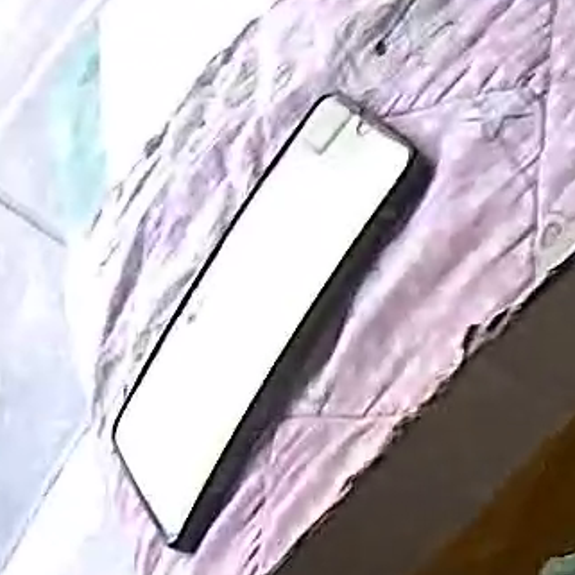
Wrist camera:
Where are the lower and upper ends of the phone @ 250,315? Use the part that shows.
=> 137,523 and 379,117
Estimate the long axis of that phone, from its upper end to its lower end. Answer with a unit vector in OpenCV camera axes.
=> x=-0.56, y=0.82, z=0.11
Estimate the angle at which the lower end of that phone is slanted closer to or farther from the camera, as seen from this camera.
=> 9 deg farther
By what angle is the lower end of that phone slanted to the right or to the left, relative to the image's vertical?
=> 31 deg left
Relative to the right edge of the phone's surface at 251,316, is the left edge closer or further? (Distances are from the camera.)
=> further
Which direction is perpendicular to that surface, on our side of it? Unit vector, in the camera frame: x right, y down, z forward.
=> x=-0.73, y=-0.42, z=-0.54
